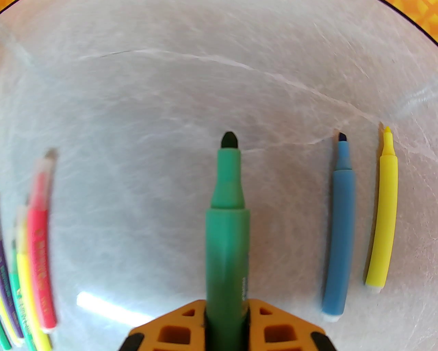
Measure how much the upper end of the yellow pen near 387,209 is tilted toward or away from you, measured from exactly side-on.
away from me by 6 degrees
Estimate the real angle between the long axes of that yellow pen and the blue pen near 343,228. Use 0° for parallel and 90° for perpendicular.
5 degrees
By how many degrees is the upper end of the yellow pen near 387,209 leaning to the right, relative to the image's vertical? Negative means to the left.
5
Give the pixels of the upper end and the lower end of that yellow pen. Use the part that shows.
387,126 and 372,291
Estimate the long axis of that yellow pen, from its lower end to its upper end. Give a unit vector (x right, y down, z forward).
x=0.16, y=-0.97, z=0.16
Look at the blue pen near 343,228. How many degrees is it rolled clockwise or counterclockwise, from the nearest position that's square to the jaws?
clockwise by 6 degrees
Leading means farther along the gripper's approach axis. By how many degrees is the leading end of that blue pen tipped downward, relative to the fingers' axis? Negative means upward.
-55
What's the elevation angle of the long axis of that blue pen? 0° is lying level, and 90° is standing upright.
2 degrees
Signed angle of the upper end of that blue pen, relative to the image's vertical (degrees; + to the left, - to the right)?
-4
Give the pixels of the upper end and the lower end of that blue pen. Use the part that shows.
341,132 and 329,321
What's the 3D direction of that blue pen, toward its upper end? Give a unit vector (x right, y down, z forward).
x=0.08, y=-0.98, z=0.19
